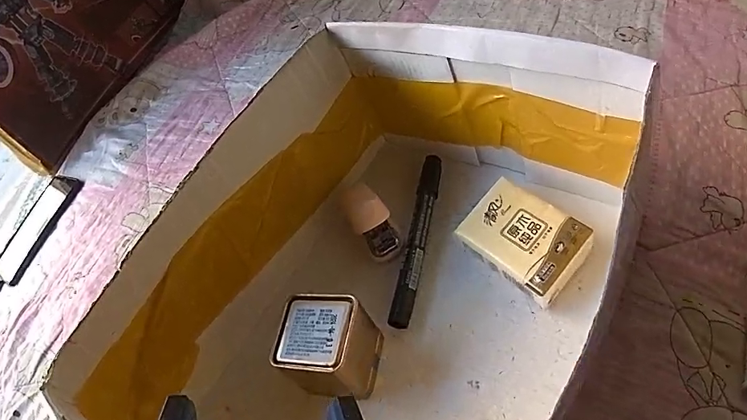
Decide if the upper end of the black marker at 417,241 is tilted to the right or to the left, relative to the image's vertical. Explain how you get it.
Ends: upper 435,155; lower 396,328
Result: To the right.
